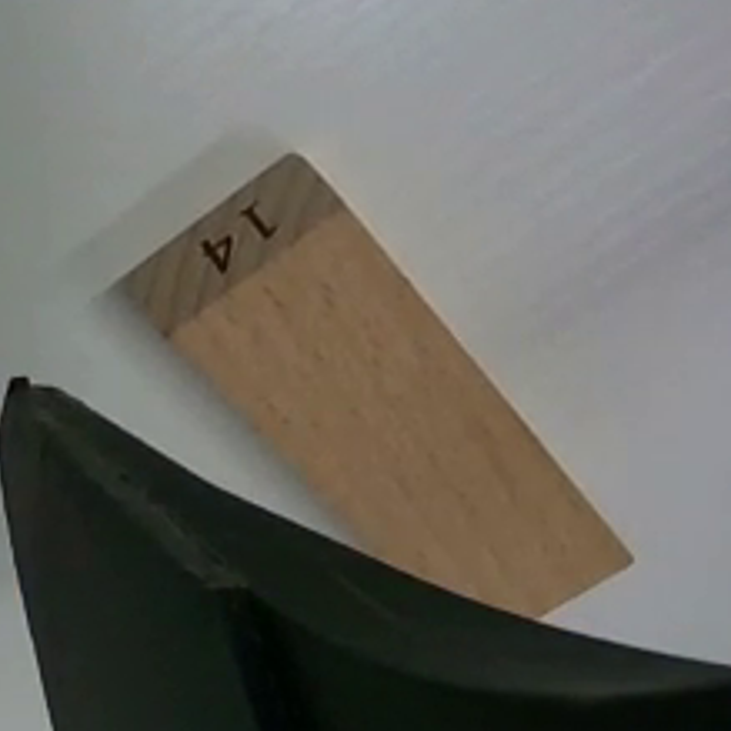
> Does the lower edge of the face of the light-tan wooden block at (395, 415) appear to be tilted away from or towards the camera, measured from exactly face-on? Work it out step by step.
Normal (right, down, forward): [0.41, 0.55, -0.73]
Result: away from the camera
